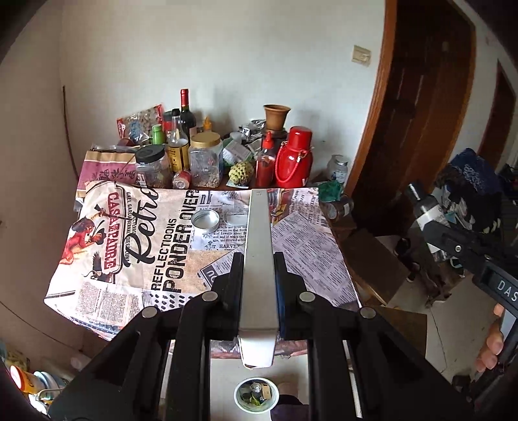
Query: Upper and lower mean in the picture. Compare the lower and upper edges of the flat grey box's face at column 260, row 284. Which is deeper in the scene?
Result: upper
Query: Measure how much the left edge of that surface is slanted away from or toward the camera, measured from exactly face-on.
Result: 0°
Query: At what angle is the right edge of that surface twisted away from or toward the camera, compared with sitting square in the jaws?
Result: toward by 1°
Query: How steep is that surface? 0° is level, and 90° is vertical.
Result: 18°
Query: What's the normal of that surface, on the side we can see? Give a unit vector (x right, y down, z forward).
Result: (0.00, -0.91, -0.42)
